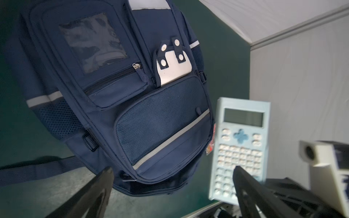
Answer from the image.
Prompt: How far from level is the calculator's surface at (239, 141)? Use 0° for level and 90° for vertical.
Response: 42 degrees.

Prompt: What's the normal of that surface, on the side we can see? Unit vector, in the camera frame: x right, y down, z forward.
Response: [-0.16, -0.13, -0.98]

